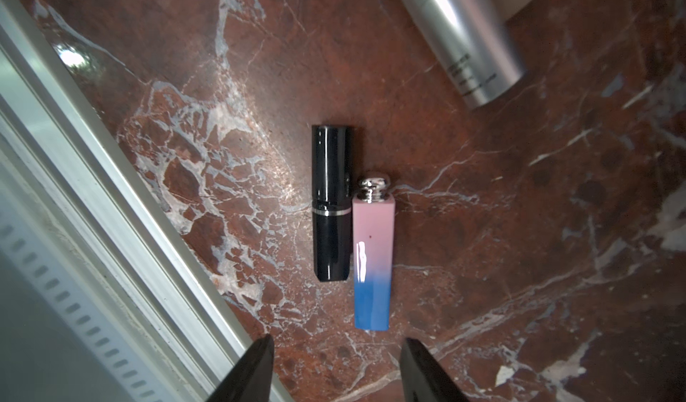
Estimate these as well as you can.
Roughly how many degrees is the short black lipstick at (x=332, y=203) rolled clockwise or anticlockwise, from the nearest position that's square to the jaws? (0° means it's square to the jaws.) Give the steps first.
Ends: upper (x=332, y=124); lower (x=332, y=281)
Axis, lower to upper (right, down, forward): [0.01, -0.97, -0.26]
Fingers: [-0.02, -0.41, 0.91]
Result: 0°.
